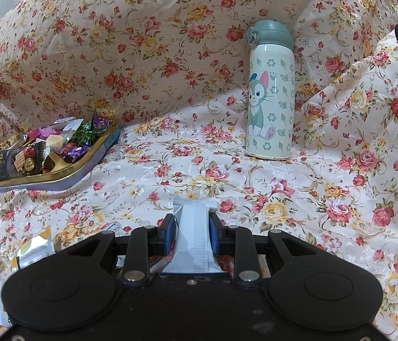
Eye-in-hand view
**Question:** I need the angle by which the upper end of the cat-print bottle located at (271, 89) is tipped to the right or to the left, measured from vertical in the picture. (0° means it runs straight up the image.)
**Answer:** 1 degree right

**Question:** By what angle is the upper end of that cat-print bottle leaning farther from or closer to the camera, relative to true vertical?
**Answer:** 22 degrees farther

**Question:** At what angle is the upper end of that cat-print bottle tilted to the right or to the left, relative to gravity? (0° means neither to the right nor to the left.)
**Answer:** 1 degree left

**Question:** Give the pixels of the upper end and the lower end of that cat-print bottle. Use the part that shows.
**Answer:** (269, 20) and (267, 159)

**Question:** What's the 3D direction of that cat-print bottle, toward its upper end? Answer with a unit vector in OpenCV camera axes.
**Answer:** [0.04, -0.96, -0.26]

